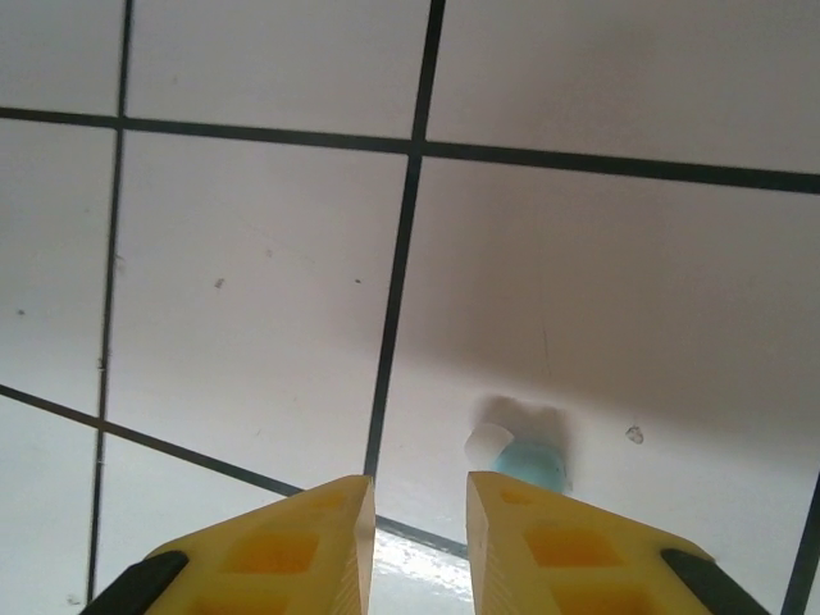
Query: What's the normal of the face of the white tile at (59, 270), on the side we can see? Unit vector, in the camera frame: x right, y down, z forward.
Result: x=-0.34, y=0.07, z=-0.94
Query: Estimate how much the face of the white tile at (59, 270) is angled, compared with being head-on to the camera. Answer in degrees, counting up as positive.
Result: -3
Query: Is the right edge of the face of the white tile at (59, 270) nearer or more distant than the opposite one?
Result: nearer
